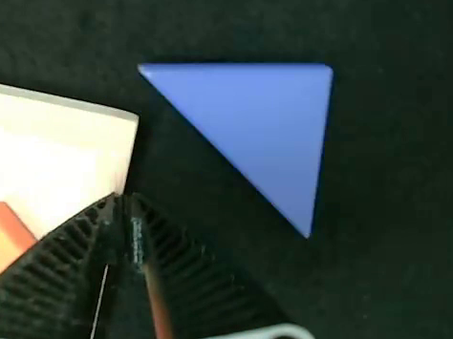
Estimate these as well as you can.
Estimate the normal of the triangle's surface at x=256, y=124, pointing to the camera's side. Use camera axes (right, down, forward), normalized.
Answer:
x=0.16, y=0.32, z=-0.93
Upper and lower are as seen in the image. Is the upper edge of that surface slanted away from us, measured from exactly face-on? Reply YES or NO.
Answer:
NO
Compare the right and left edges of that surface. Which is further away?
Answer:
right
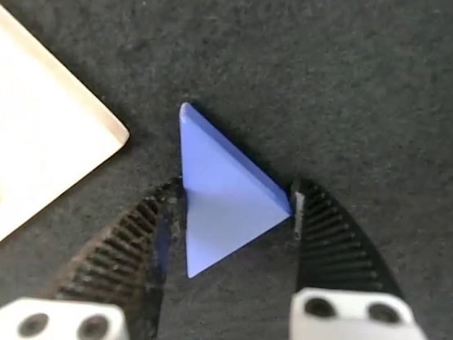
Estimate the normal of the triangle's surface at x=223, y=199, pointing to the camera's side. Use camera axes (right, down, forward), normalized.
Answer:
x=-0.06, y=0.57, z=-0.82
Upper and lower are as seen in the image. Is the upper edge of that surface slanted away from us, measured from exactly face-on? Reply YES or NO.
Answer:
NO
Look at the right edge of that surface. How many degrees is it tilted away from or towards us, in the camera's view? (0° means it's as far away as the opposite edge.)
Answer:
towards by 5°
